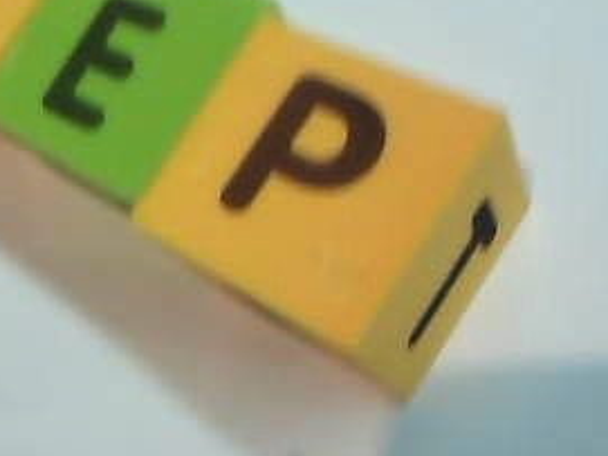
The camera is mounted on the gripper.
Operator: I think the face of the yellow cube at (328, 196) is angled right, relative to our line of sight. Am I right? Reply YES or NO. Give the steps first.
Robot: Normal (right, down, forward): (-0.25, -0.33, -0.91)
Result: NO
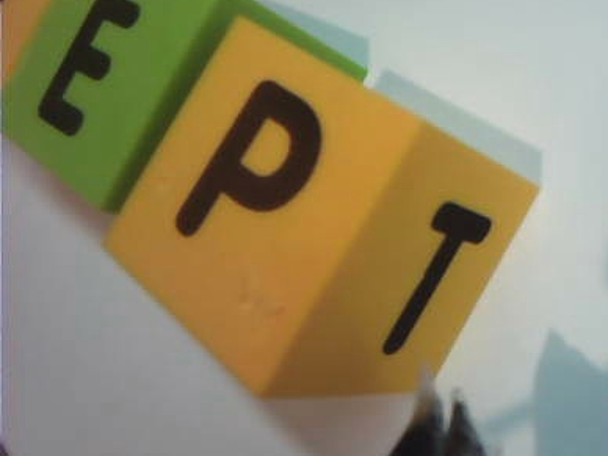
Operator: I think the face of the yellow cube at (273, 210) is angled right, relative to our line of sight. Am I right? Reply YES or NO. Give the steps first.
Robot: Normal (right, down, forward): (-0.63, -0.17, -0.76)
Result: NO
